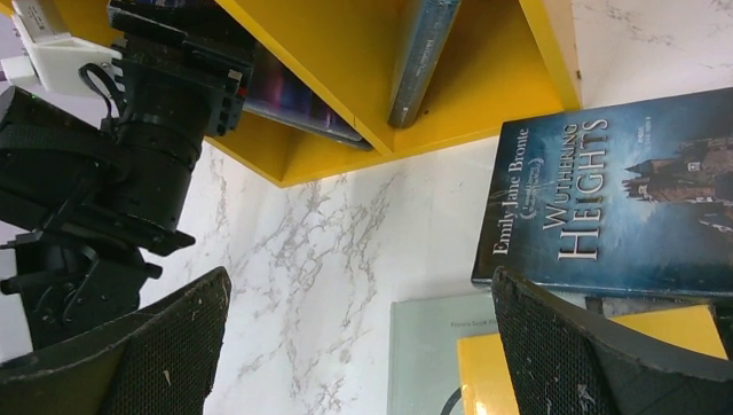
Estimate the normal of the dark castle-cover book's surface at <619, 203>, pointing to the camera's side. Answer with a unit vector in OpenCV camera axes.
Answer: x=-0.53, y=-0.53, z=-0.66
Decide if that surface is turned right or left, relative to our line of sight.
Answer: left
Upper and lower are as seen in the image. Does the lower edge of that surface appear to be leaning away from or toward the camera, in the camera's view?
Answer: toward
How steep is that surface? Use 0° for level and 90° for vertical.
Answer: 8 degrees
